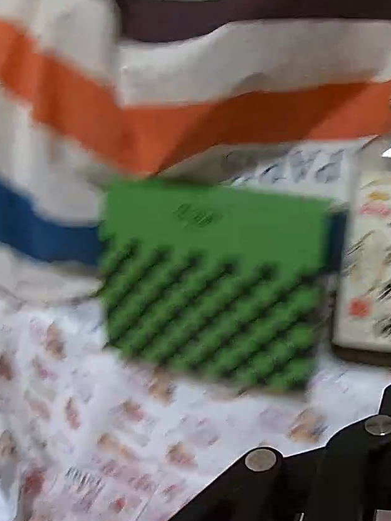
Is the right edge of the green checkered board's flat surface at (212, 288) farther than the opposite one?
no
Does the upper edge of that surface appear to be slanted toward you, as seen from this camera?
yes
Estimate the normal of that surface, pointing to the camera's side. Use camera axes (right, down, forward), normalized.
(-0.39, 0.21, -0.90)
